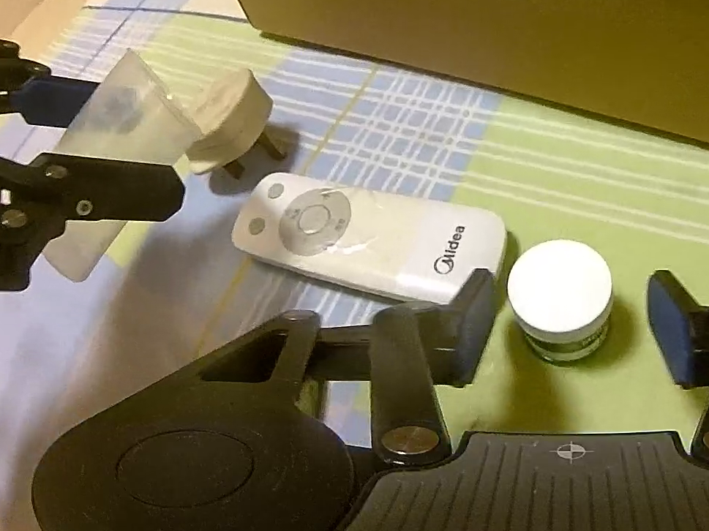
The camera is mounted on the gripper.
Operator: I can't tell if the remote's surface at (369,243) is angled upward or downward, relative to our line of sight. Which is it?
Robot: Up
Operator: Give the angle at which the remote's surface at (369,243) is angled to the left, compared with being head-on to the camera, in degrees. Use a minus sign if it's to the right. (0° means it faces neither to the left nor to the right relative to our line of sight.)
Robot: 23
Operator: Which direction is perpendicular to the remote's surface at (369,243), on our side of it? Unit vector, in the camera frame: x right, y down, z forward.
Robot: [-0.37, -0.48, -0.80]
